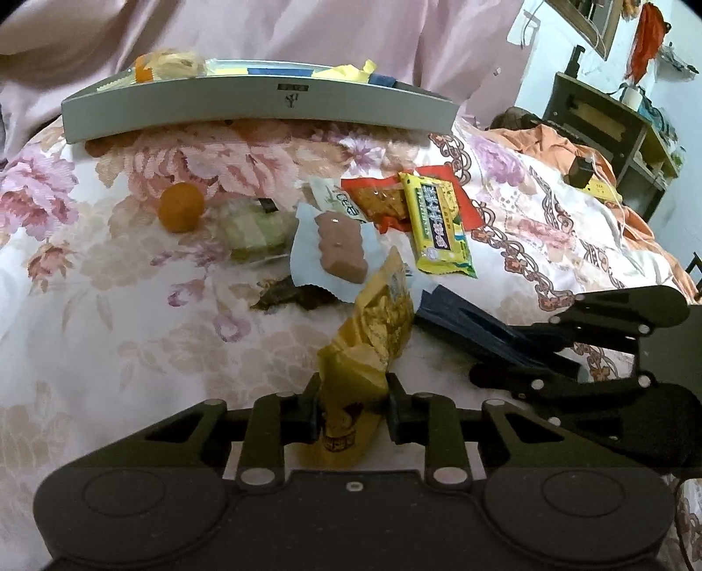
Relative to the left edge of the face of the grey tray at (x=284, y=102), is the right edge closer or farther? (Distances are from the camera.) farther
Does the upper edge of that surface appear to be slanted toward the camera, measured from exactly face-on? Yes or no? yes
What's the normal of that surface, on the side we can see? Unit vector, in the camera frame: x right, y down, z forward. (0.34, 0.75, -0.56)
